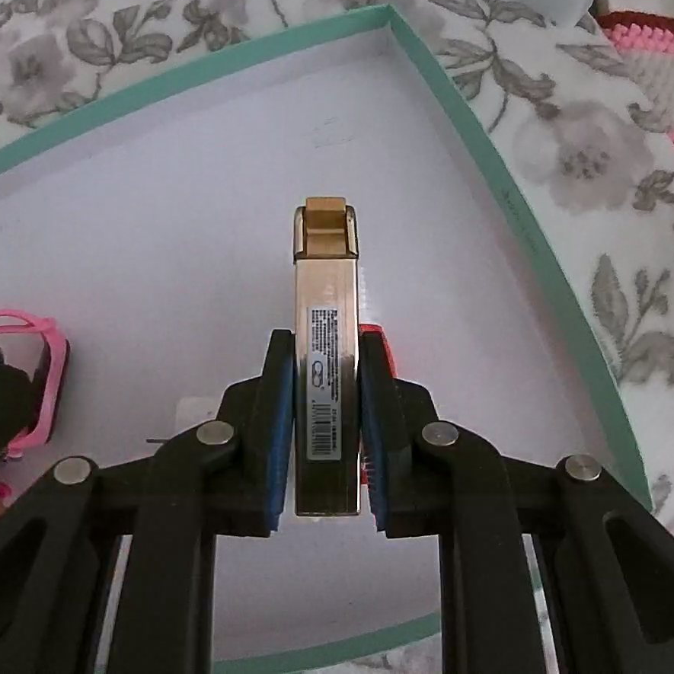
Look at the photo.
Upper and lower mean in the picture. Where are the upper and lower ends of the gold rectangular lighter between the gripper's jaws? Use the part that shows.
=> x=323, y=197 and x=328, y=515
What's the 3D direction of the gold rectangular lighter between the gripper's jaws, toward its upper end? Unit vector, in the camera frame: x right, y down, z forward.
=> [-0.02, -1.00, 0.08]
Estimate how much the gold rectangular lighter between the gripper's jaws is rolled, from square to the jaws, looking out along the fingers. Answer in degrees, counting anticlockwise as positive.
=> 1
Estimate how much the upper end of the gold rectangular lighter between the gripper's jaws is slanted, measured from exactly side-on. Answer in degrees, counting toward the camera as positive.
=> -3
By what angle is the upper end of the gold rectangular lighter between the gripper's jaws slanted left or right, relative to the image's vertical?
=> Left by 1°
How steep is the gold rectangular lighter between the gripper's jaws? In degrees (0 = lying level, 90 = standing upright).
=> 6°
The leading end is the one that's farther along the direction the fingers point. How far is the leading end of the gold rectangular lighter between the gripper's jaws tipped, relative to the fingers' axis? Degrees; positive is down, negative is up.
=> -56
